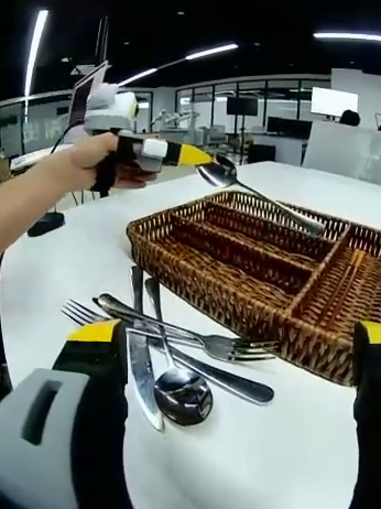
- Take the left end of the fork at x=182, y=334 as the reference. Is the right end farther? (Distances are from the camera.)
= no
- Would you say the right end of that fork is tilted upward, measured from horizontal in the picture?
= no
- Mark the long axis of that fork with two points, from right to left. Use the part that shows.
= x=275, y=358 and x=94, y=297
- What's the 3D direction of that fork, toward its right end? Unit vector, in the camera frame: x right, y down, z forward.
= (0.90, 0.19, -0.40)
